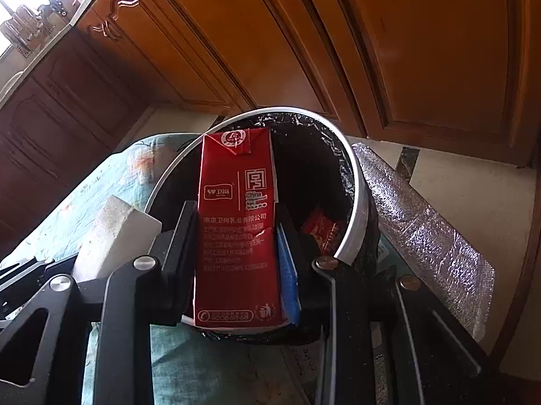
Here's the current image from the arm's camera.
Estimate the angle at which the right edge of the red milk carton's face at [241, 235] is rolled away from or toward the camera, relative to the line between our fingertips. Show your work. Normal (right, down, forward): (0.00, -0.32, -0.95)
Line between the fingertips: (0.99, -0.01, 0.14)
Result: Toward the camera by 7°.
